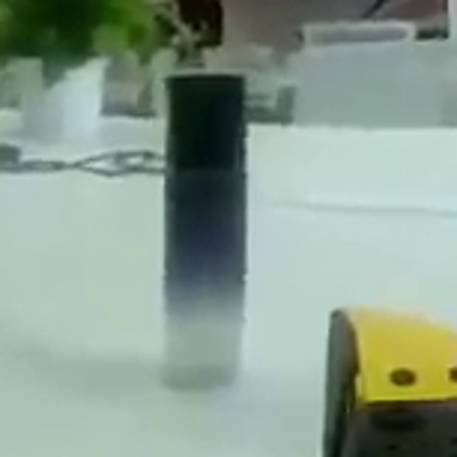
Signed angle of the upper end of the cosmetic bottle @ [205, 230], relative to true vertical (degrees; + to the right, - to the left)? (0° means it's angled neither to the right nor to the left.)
-1

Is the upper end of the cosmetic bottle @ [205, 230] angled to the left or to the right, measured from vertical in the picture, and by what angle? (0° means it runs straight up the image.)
0°

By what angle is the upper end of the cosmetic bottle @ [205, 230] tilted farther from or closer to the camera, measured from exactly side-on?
17° closer

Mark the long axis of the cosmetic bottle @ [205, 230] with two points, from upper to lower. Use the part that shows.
[203, 72] and [204, 386]

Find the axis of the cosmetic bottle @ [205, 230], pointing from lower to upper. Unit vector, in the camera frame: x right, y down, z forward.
(-0.01, -0.96, -0.28)

